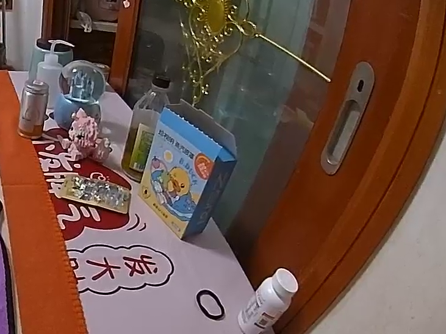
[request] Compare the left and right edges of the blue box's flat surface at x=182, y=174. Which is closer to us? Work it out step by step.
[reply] Normal (right, down, forward): x=-0.55, y=0.14, z=-0.82
Result: the right edge
